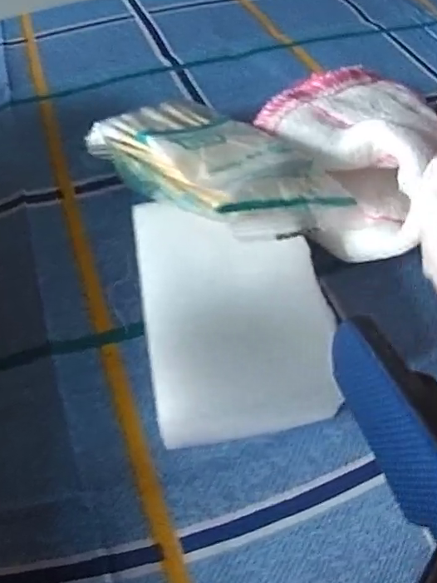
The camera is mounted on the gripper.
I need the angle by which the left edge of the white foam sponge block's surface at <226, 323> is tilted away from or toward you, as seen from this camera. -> 4 degrees toward me
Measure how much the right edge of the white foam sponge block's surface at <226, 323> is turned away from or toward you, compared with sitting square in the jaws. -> 5 degrees toward me
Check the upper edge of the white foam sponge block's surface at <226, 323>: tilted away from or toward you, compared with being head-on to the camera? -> away from me
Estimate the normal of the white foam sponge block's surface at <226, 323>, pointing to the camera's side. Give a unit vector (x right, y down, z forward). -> x=0.04, y=-0.53, z=-0.85
